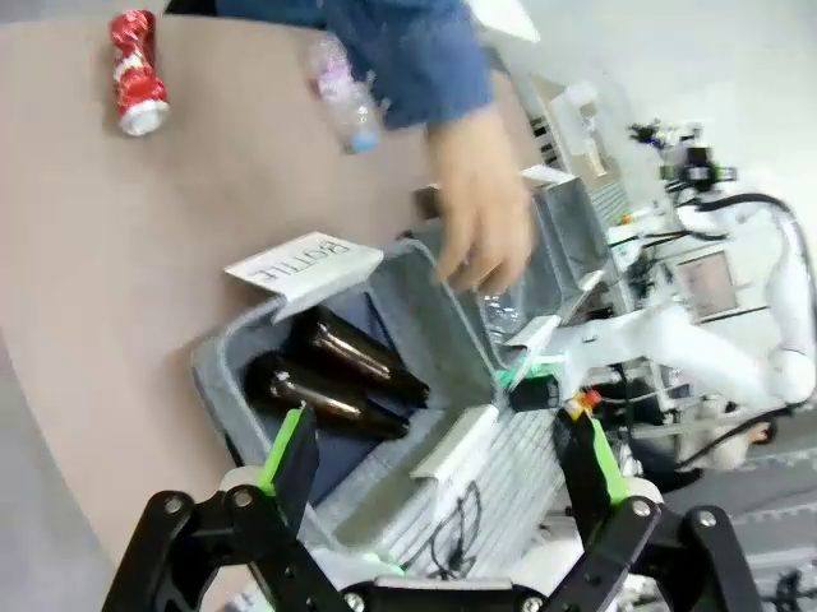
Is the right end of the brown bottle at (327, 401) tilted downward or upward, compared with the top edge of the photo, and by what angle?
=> 24 degrees down
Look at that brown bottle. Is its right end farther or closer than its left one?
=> Farther
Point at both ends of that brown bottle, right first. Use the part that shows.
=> (406, 434) and (249, 365)
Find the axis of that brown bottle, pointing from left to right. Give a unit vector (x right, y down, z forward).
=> x=0.62, y=0.45, z=0.64
